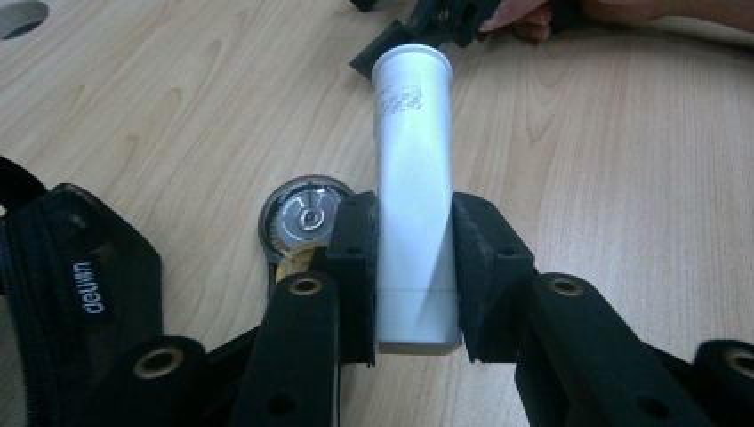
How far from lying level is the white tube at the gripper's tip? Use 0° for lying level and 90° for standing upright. 5°
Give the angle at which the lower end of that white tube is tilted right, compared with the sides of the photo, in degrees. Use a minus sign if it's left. 2
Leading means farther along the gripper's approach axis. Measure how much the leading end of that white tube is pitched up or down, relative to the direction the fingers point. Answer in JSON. {"direction": "up", "degrees": 48}
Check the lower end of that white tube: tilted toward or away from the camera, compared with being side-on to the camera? toward
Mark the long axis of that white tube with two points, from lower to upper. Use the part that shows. (422, 352) and (411, 44)
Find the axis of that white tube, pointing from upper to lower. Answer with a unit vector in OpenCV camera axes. [-0.01, 0.91, -0.41]
